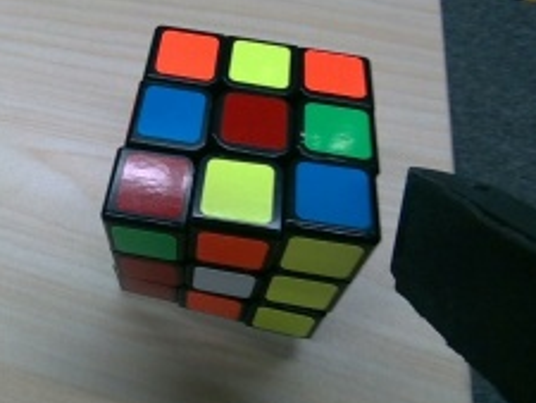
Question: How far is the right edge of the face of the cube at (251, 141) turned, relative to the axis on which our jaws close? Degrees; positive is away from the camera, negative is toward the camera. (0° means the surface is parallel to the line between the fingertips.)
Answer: -4

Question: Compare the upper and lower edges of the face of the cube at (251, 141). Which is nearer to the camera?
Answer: The lower edge

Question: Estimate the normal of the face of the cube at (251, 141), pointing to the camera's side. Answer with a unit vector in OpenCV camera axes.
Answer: x=0.18, y=-0.46, z=-0.87

